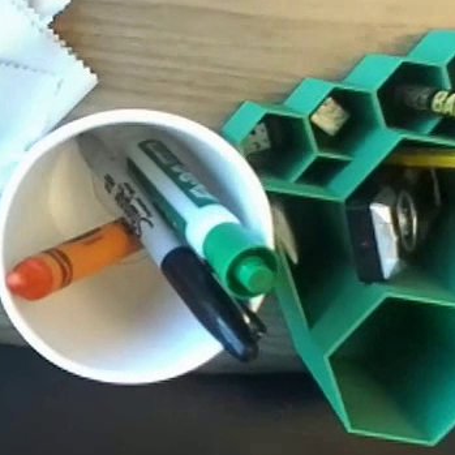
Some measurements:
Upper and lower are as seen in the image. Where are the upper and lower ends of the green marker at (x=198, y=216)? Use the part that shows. (x=131, y=141) and (x=266, y=292)
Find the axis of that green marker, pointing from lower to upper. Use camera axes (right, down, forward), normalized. (-0.44, -0.48, 0.76)
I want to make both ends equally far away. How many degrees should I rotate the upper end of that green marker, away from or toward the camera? Turn it toward the camera by 52 degrees
